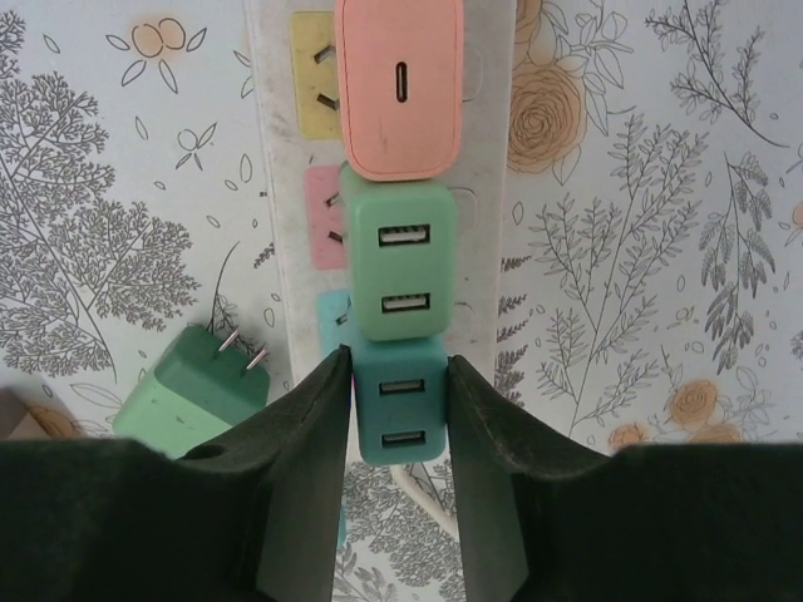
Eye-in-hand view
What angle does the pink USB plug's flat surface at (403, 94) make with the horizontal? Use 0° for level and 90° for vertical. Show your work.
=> Normal (right, down, forward): [0.13, 0.43, -0.89]
Up: [0.15, 0.41, -0.90]
Result: 2 degrees.
